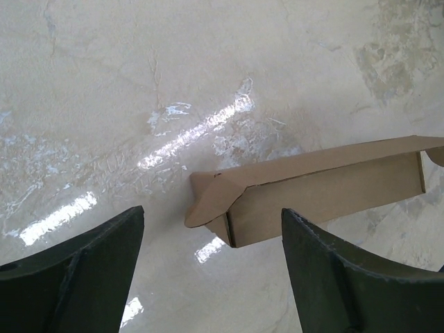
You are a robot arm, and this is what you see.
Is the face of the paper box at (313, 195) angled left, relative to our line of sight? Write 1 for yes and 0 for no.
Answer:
0
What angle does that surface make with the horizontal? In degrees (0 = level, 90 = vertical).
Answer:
4°.
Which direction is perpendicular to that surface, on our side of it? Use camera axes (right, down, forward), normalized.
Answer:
(0.28, -0.02, -0.96)
